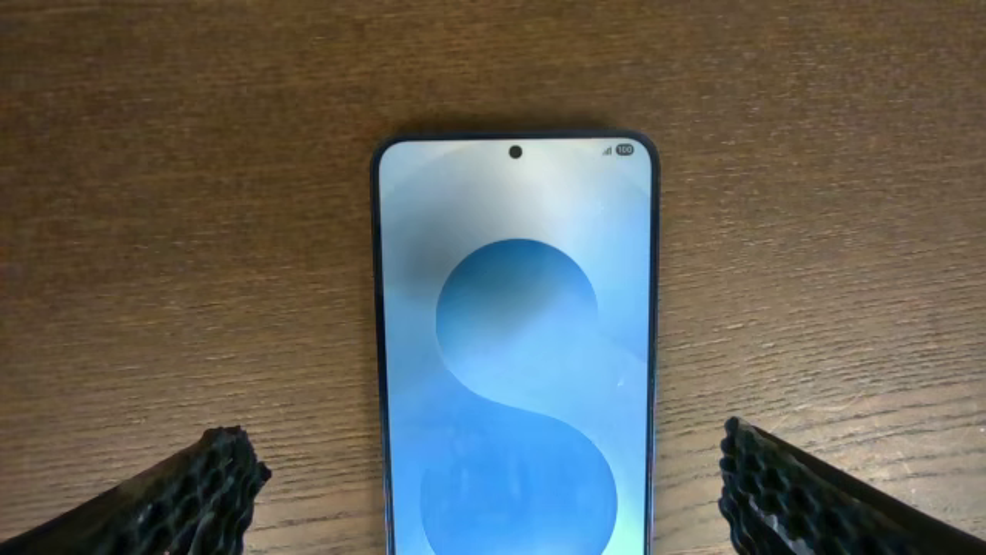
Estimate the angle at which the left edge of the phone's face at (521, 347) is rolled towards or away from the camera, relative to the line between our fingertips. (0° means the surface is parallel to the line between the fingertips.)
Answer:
1° towards the camera
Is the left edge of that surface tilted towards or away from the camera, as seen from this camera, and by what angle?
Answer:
4° towards the camera
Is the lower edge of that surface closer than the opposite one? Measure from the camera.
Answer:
no
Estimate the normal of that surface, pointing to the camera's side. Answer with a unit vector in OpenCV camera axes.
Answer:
(0.02, 0.10, -0.99)
